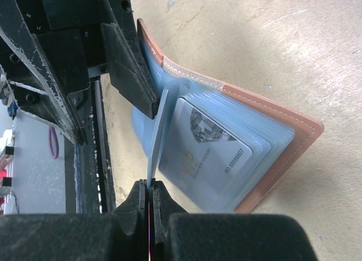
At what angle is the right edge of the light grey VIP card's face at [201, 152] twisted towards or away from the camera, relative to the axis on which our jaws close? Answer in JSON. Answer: {"direction": "towards", "degrees": 43}
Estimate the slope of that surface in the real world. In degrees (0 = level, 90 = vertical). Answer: 30 degrees
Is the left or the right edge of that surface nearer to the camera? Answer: Right
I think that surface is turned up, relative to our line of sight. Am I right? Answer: No
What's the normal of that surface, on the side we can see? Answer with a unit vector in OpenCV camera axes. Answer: (-0.59, 0.32, -0.74)
